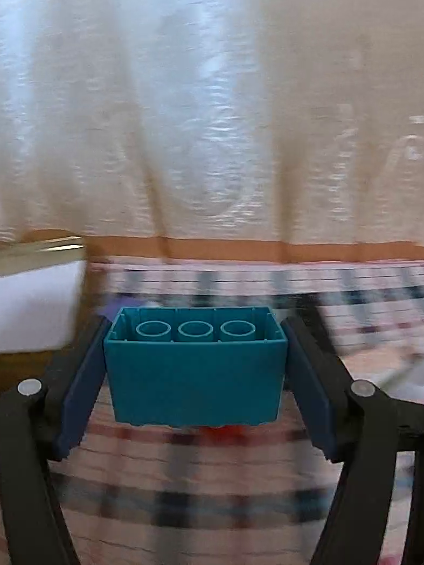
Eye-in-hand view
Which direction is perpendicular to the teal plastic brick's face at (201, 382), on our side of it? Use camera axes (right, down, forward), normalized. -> (0.03, 0.33, -0.94)
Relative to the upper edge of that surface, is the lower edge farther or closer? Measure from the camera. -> Farther.
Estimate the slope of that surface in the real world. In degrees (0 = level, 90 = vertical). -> 74 deg.
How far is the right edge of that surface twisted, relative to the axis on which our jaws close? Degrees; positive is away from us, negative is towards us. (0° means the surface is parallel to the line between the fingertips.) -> -1
